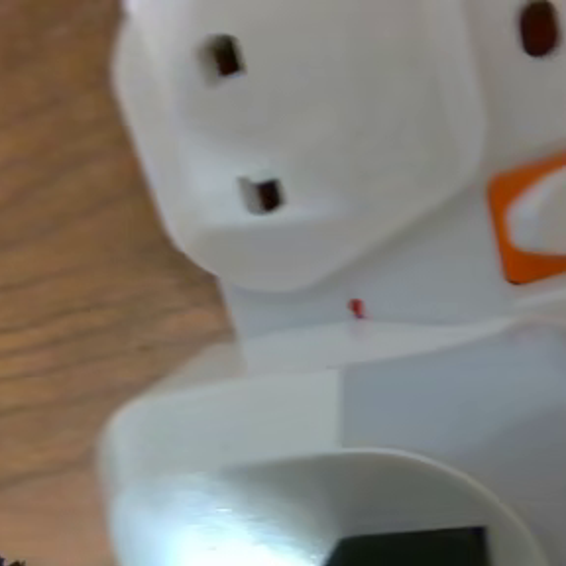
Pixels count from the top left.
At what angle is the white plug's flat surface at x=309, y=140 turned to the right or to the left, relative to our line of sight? 16° to the left
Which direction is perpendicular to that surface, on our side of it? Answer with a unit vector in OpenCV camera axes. [-0.31, 0.23, -0.92]
